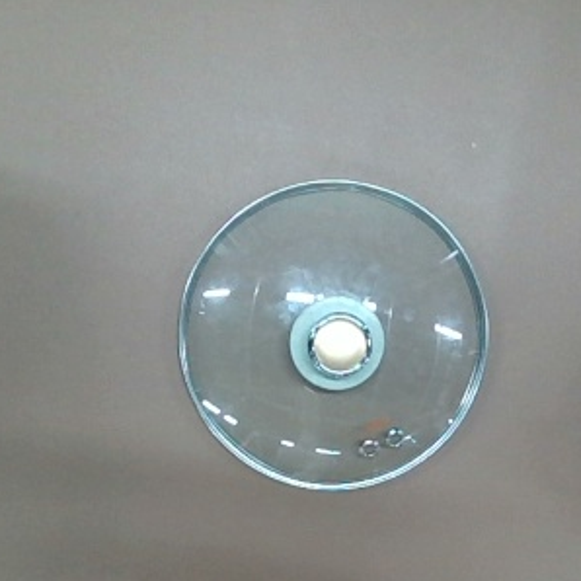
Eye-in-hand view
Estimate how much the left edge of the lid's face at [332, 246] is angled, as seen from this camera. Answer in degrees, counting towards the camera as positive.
4
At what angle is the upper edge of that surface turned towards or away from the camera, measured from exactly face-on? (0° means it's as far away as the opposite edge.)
4° away from the camera
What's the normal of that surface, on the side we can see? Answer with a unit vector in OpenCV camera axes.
(0.02, -0.01, -1.00)
